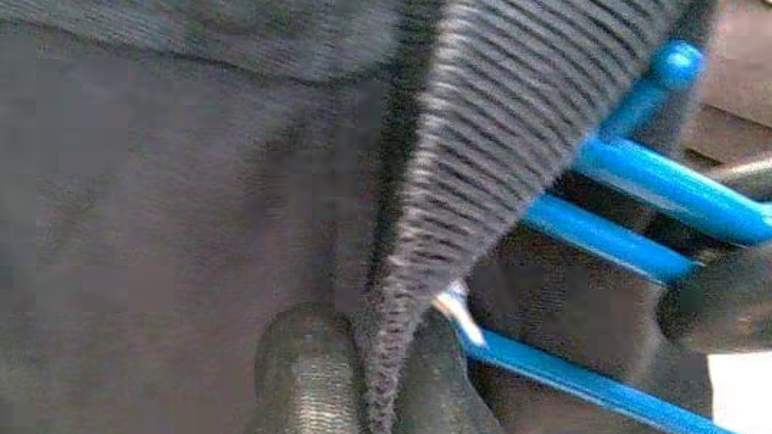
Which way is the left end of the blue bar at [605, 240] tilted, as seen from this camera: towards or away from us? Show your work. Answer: Ends: left [528, 208]; right [690, 275]
Axis, right to left (right, down, forward): (-0.84, -0.30, -0.45)
Result: Towards.
